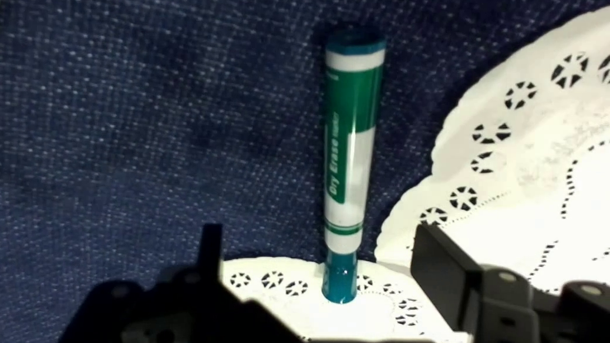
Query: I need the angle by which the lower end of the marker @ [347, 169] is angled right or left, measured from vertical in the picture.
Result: Left by 4 degrees.
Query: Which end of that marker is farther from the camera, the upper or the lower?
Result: The lower end.
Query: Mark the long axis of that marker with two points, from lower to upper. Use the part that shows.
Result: [338, 302] and [357, 29]
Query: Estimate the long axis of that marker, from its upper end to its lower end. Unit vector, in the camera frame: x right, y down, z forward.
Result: (0.01, 0.82, 0.58)
